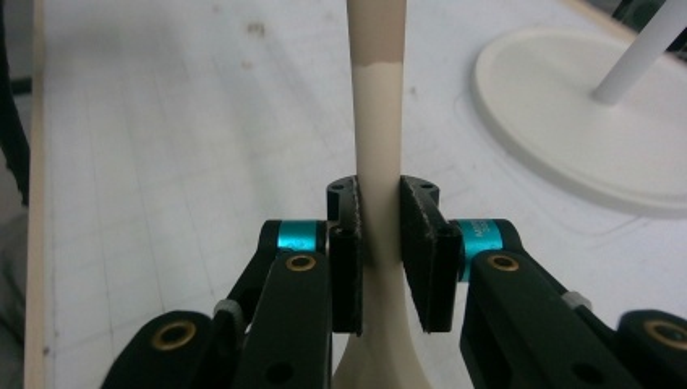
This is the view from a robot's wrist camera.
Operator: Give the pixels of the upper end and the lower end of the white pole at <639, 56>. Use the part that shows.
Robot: <685, 0> and <602, 103>
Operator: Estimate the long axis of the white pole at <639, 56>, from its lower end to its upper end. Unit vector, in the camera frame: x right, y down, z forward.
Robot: (0.06, -0.60, -0.79)
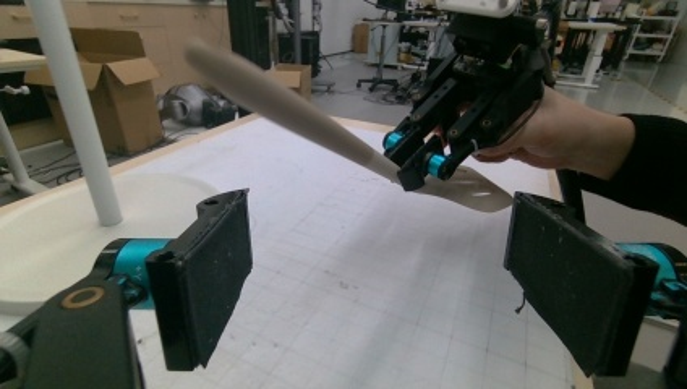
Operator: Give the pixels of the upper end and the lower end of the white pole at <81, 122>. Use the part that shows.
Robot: <44, 0> and <112, 225>
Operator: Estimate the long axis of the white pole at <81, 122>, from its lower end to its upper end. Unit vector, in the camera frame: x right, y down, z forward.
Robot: (0.06, -0.88, -0.47)
